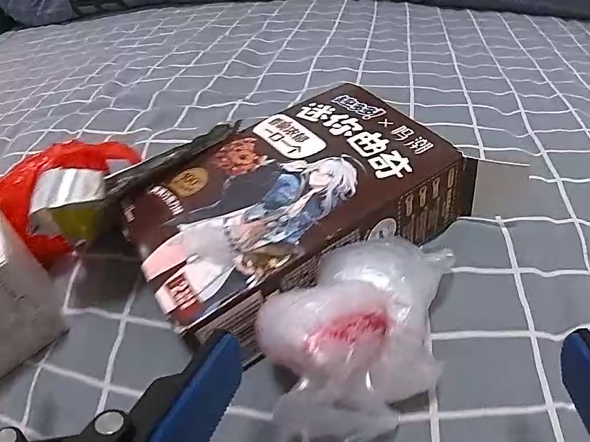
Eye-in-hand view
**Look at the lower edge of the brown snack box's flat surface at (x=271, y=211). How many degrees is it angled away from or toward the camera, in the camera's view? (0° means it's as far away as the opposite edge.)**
44 degrees toward.

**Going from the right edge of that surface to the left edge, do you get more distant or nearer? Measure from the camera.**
More distant.

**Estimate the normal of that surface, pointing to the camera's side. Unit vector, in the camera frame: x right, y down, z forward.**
[-0.11, -0.67, -0.73]

